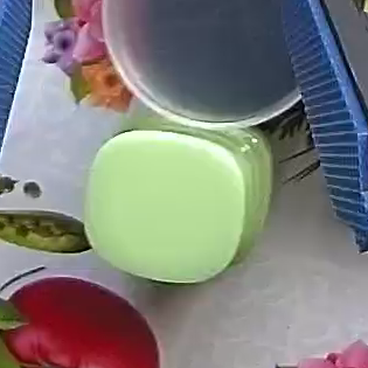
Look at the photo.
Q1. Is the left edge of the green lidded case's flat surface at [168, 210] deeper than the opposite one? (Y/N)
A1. Y

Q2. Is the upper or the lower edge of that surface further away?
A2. lower

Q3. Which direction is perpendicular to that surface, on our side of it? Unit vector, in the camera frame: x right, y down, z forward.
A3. (-0.23, 0.16, -0.96)

